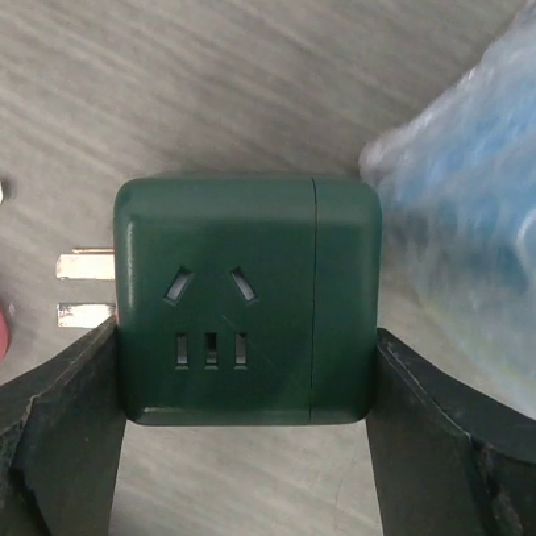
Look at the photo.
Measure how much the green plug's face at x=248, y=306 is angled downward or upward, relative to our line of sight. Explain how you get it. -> Normal (right, down, forward): (0.04, 0.17, -0.98)
Result: Downward by 14 degrees.
